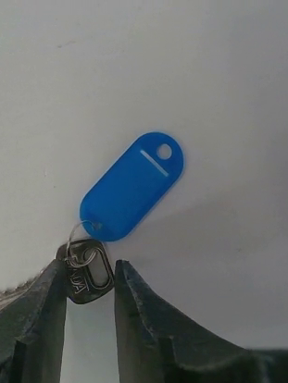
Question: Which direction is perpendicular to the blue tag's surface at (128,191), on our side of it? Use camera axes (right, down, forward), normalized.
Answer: (0.18, -0.04, -0.98)

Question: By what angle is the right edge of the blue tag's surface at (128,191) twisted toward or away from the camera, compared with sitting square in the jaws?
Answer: 3° away

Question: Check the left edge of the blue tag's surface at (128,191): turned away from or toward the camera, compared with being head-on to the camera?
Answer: toward

